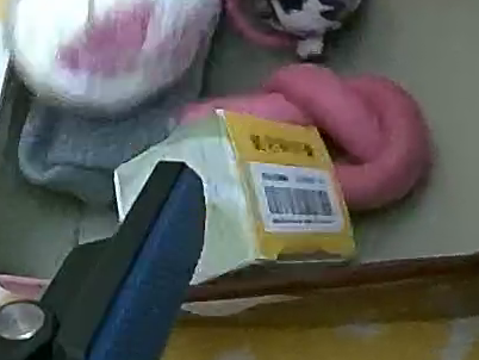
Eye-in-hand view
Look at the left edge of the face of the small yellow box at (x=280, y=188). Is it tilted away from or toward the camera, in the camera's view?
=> Toward
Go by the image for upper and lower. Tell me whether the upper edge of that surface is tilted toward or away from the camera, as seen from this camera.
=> Away
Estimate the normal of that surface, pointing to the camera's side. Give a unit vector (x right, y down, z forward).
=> x=0.61, y=-0.46, z=-0.65
